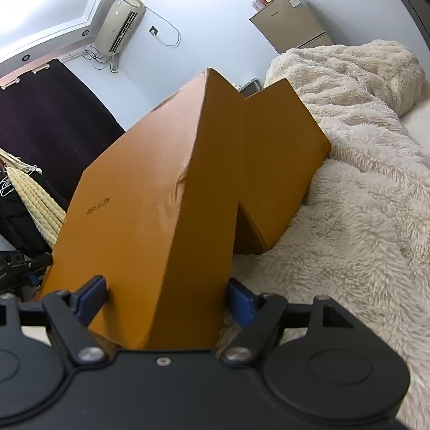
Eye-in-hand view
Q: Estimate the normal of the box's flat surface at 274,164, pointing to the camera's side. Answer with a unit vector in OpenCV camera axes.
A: [0.60, -0.17, -0.78]
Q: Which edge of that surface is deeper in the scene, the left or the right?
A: Right
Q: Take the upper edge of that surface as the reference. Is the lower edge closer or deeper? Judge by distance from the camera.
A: Closer
